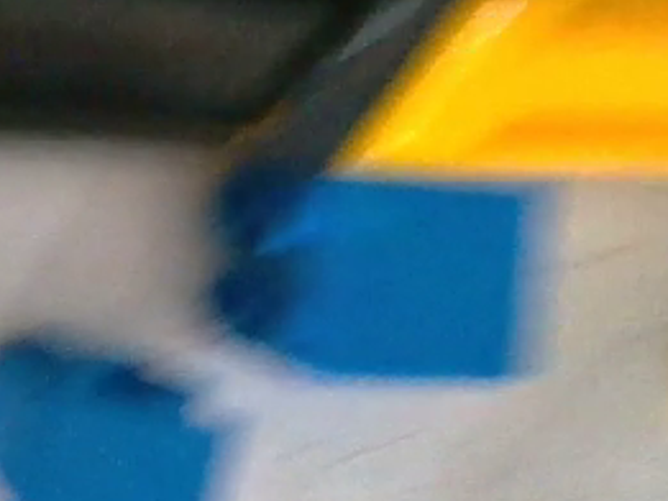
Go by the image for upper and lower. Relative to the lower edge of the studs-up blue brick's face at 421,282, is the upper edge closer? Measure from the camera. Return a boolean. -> True
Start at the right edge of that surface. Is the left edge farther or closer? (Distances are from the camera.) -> Closer.
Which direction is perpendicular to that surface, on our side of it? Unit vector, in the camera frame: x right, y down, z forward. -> (0.53, 0.09, -0.84)
